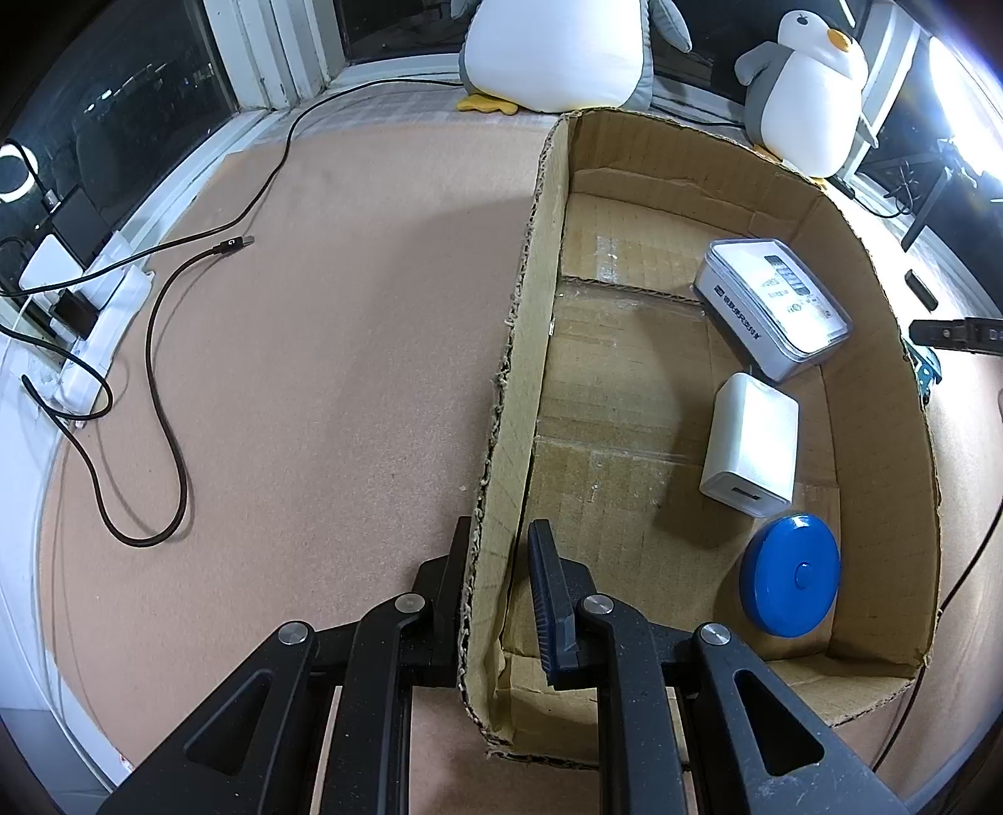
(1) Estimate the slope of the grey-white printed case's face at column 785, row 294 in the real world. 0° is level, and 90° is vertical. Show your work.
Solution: Normal (right, down, forward): [0.00, -0.47, -0.88]
Up: [0.00, -0.40, -0.91]
Result: 4°
